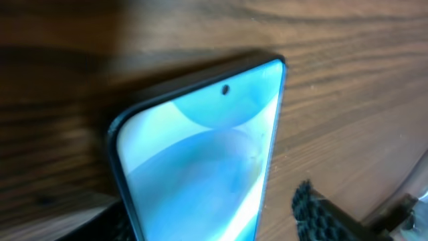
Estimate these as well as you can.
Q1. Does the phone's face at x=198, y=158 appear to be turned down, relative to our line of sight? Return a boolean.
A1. True

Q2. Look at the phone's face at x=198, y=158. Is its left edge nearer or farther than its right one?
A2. Nearer.

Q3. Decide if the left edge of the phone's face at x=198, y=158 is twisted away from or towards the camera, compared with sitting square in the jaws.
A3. Towards.

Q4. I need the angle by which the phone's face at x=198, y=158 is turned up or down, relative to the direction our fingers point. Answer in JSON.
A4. {"direction": "down", "degrees": 4}

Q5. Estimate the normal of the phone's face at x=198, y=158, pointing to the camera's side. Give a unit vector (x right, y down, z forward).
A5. (0.53, 0.42, -0.73)

